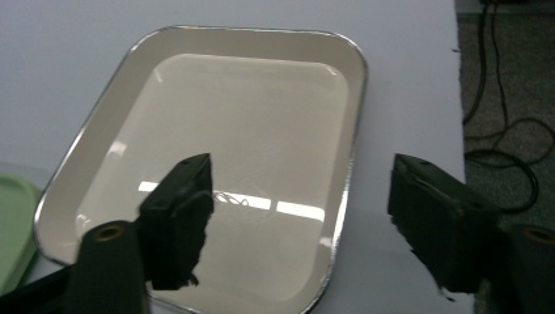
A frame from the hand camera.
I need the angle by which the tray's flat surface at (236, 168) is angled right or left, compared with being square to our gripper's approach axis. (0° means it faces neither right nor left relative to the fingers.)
left by 13°

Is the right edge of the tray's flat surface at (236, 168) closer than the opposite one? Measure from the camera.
yes

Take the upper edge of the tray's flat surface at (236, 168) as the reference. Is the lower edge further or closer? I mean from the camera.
closer

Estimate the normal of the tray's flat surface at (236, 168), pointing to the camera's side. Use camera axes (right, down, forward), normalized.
x=-0.16, y=-0.41, z=-0.90

